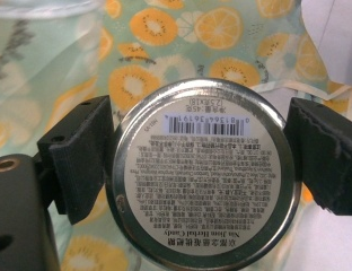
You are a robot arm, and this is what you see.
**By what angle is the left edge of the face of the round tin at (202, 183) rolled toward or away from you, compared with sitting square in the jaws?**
Toward me by 3°

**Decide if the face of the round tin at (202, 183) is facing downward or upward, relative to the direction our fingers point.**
Upward

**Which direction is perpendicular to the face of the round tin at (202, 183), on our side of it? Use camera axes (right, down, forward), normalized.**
(0.03, -0.08, -1.00)

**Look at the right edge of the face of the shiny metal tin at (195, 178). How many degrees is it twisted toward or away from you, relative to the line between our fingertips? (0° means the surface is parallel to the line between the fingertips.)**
Away from me by 3°

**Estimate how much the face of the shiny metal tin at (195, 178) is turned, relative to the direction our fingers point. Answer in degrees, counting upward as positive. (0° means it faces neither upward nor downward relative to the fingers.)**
22

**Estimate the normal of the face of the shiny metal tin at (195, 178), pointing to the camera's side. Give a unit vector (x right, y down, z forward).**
(0.03, -0.08, -1.00)

